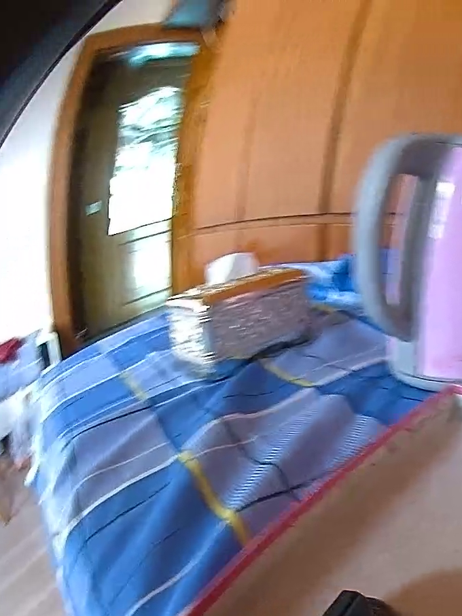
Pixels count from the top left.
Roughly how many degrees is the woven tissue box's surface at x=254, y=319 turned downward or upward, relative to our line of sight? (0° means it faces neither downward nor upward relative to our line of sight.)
7° down
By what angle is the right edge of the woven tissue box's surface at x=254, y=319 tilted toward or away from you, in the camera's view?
33° away
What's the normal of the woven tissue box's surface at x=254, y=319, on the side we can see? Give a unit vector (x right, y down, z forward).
[0.49, 0.08, -0.87]
